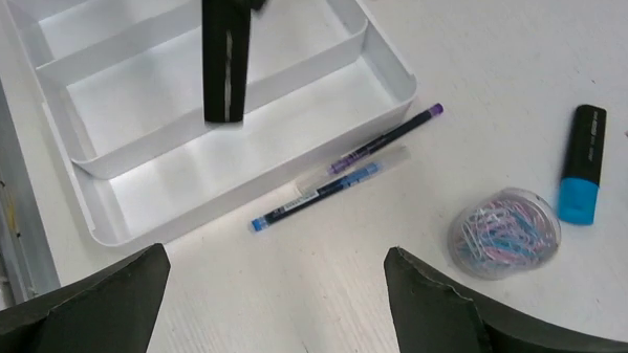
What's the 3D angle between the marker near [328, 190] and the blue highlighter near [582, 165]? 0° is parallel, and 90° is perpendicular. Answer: 42 degrees.
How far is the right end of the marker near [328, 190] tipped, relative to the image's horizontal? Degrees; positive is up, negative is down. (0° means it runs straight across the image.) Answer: 26
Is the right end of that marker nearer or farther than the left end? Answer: Farther.
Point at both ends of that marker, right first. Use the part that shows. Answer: [406, 153] and [252, 227]
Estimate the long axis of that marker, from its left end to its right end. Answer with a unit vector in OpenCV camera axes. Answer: x=0.89, y=-0.42, z=0.20
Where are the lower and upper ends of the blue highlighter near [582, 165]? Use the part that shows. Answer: [572, 223] and [593, 105]
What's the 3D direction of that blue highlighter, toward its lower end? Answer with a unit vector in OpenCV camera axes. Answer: x=-0.34, y=0.86, z=-0.38
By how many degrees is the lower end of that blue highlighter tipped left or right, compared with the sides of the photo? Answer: 10 degrees left.
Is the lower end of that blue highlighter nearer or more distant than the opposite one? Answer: Nearer.
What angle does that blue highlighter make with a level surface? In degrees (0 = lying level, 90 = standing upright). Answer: 3 degrees.
